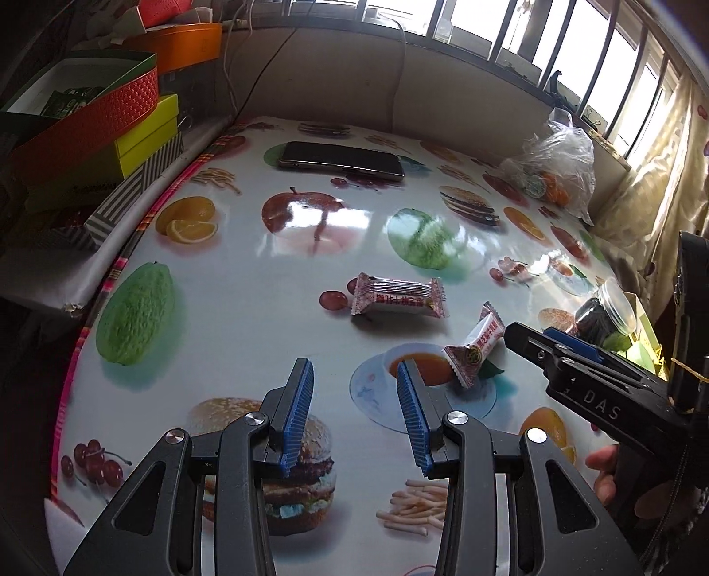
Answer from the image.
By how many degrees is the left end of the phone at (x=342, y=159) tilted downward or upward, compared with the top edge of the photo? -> upward by 7 degrees
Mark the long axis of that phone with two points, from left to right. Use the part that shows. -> (x=279, y=153) and (x=405, y=169)
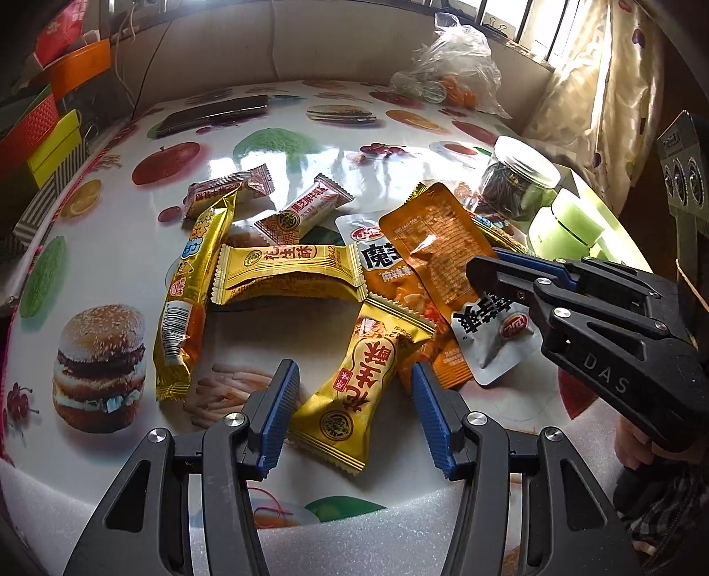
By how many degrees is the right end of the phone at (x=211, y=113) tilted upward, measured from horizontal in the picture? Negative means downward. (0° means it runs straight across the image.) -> 12
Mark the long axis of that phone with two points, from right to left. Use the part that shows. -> (x=268, y=104) and (x=155, y=129)
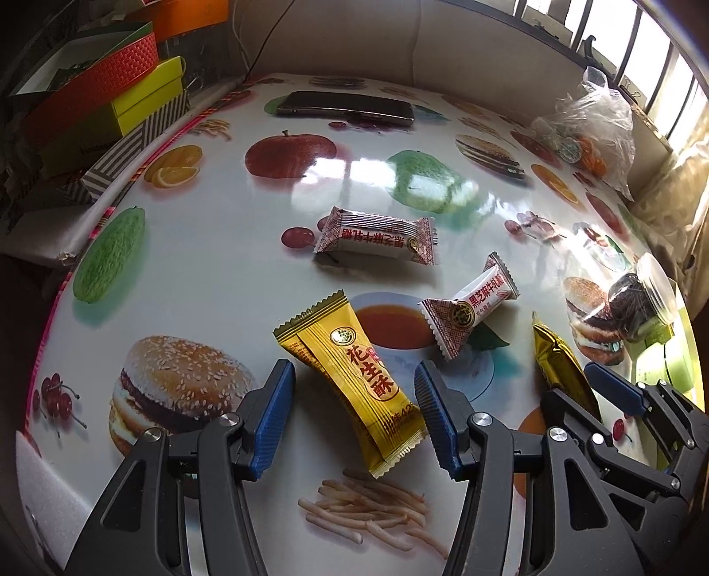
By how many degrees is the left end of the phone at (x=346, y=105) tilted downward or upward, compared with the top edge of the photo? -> upward by 5 degrees
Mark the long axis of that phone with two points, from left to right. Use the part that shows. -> (x=277, y=103) and (x=414, y=115)
